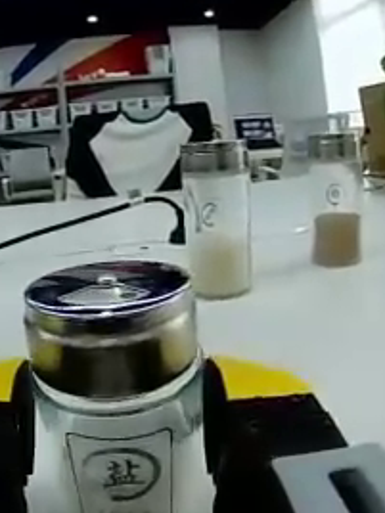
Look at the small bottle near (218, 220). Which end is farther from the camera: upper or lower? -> the lower end
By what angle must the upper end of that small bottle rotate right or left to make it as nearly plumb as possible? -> turn it 1 degree left
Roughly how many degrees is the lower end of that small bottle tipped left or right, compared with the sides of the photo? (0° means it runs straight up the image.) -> 2 degrees right
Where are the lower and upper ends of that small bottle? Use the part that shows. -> (219, 297) and (214, 141)
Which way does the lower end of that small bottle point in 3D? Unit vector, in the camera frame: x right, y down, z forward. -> (0.04, 0.96, 0.28)
